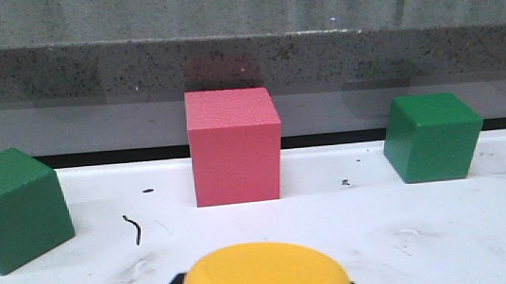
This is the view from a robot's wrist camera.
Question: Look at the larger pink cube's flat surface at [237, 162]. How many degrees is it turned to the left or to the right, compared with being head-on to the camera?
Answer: 8 degrees to the right

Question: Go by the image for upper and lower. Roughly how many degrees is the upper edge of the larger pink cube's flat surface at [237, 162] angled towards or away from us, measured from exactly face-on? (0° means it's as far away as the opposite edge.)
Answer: 31 degrees towards us

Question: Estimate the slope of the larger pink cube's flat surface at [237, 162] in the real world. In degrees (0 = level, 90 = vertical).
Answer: 89 degrees

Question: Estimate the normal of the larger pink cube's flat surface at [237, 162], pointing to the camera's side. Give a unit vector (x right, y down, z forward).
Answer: x=0.15, y=0.48, z=-0.87

